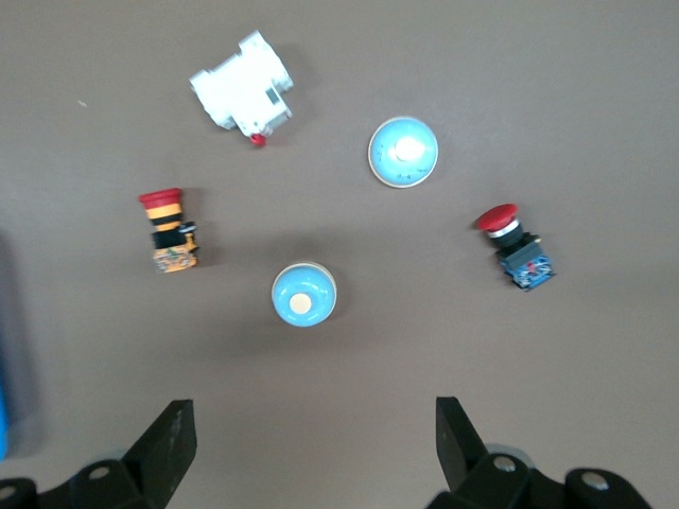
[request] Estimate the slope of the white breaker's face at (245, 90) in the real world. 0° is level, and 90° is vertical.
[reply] 1°.
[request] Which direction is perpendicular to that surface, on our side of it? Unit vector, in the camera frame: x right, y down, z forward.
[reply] (-0.03, 0.17, -0.99)
